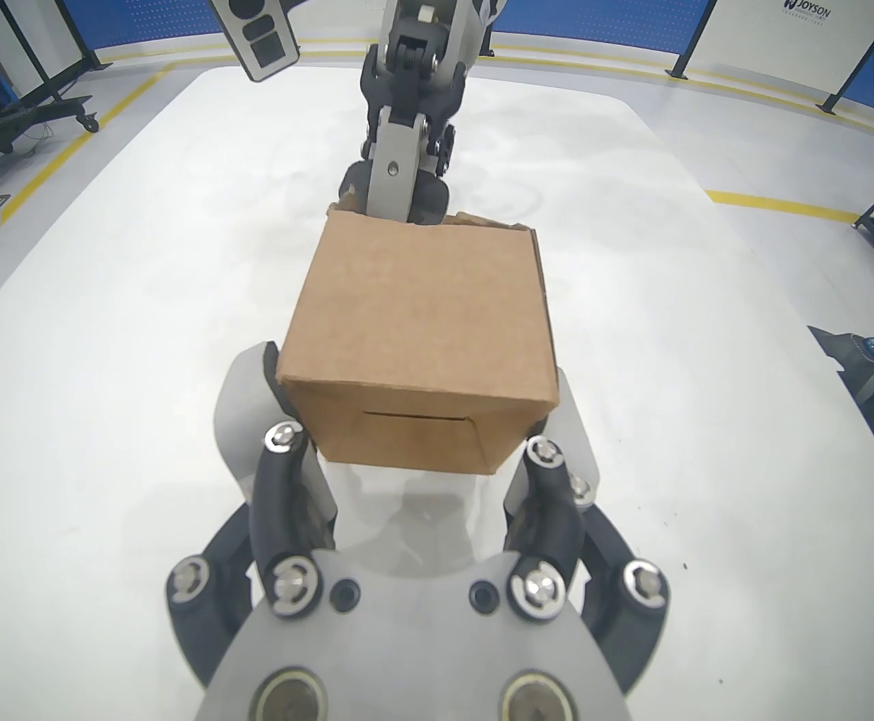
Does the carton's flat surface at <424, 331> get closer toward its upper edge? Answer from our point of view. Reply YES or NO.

NO

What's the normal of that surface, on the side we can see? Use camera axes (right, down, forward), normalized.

x=0.10, y=-0.53, z=-0.84

